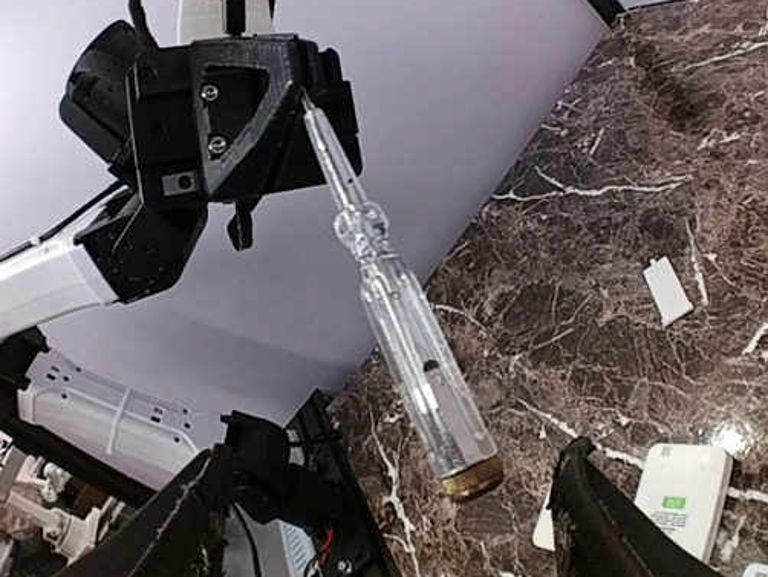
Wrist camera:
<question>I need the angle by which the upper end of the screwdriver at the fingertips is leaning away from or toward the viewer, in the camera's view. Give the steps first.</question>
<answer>Ends: upper (306, 94); lower (483, 494)
Axis, lower to upper (right, down, forward): (-0.36, -0.83, 0.42)
Result: 29 degrees away</answer>
